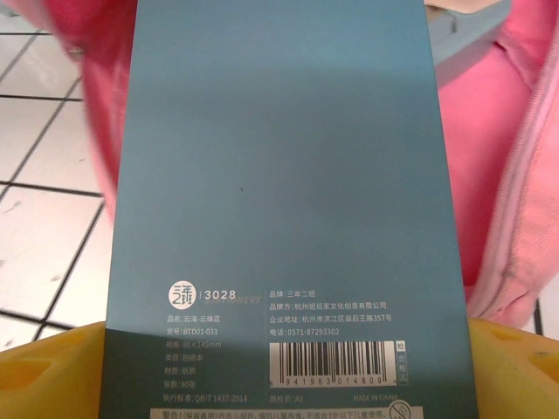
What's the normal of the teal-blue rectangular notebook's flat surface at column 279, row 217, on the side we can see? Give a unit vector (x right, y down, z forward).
(0.01, -0.26, -0.97)

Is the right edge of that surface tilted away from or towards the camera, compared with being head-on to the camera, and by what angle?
Away by 1 deg

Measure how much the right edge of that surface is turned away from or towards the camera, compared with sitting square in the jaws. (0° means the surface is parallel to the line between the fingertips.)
Away by 2 deg

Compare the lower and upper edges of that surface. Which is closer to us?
Lower

